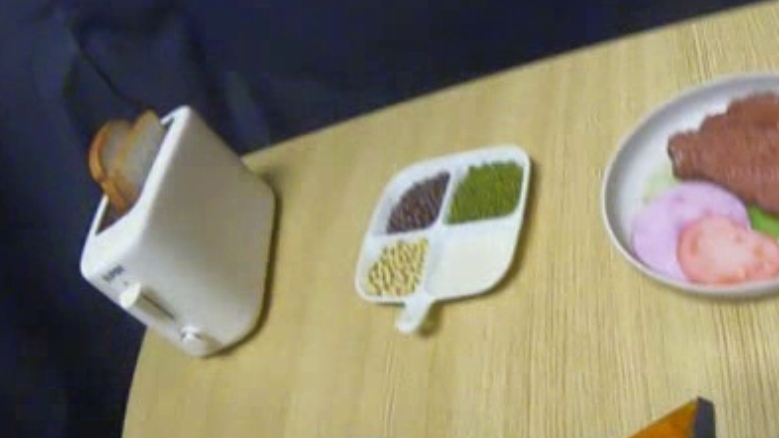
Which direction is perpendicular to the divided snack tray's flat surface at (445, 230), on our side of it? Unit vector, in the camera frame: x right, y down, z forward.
x=-0.56, y=-0.61, z=-0.56
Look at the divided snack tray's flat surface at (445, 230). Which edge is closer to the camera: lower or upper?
The lower edge.
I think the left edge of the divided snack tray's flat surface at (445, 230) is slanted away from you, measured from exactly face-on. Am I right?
Yes.
